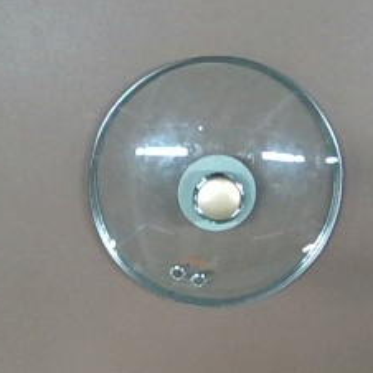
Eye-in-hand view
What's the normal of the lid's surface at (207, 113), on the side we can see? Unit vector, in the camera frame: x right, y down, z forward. (0.02, 0.15, -0.99)
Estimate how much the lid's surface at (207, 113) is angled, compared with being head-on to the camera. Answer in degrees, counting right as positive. 3
